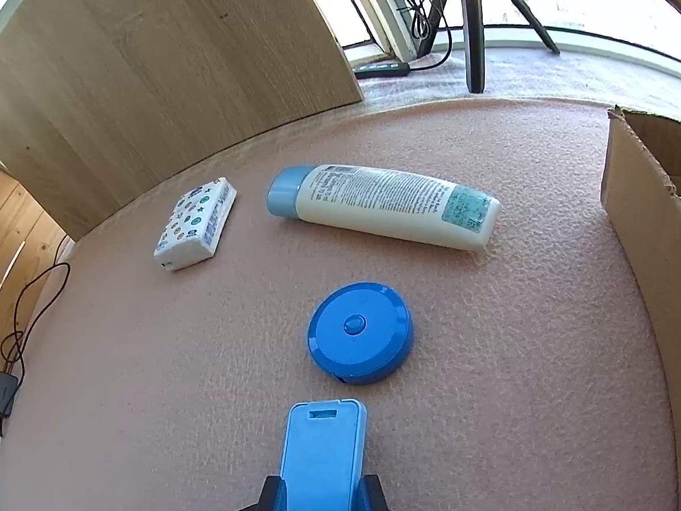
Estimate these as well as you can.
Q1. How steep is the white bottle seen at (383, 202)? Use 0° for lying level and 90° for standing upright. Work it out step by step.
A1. Ends: right (497, 228); left (266, 191)
Axis, left to right (right, down, forward): [0.82, 0.19, -0.53]
Up: [-0.37, -0.62, -0.69]
Result: 3 deg

